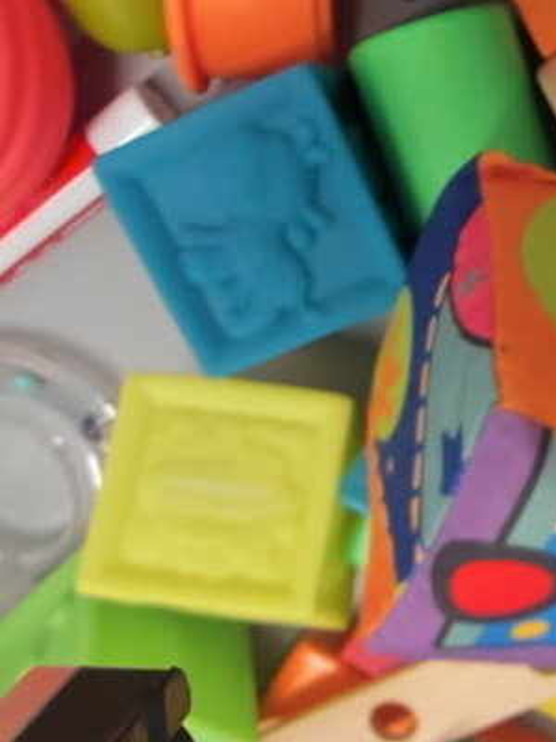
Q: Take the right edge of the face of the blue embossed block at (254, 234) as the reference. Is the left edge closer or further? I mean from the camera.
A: further
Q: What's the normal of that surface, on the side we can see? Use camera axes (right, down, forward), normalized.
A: (-0.31, 0.23, -0.92)
